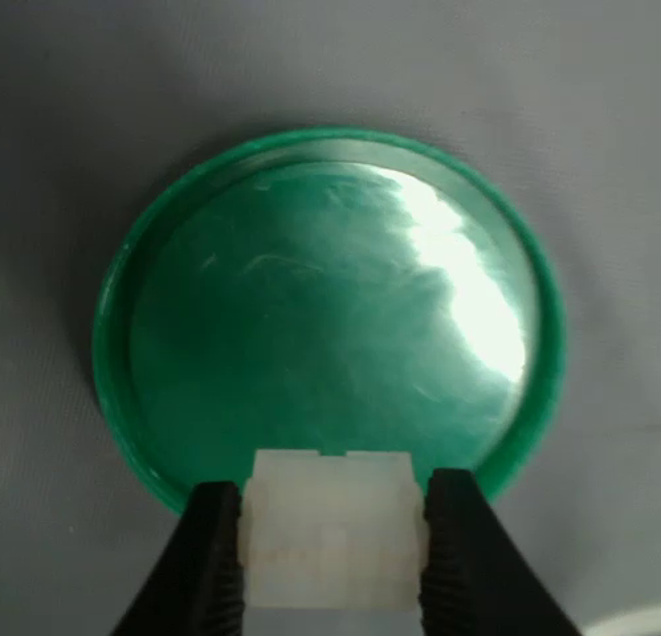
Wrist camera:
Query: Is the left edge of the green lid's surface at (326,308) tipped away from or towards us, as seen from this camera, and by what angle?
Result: Towards us by 4 deg.
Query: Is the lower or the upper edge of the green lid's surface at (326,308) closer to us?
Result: The upper edge.
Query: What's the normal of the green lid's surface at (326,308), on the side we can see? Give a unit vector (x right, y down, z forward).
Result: x=0.07, y=0.37, z=-0.92
